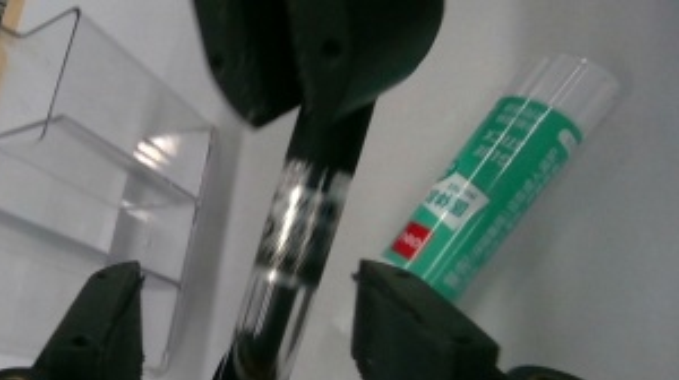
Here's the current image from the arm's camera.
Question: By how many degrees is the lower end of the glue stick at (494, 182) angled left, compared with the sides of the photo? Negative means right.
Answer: 37

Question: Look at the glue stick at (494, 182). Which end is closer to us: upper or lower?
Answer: lower

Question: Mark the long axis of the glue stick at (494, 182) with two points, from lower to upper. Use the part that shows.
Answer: (418, 281) and (587, 60)

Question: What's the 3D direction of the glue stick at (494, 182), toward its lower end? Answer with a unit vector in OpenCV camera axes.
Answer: (-0.56, 0.82, -0.14)

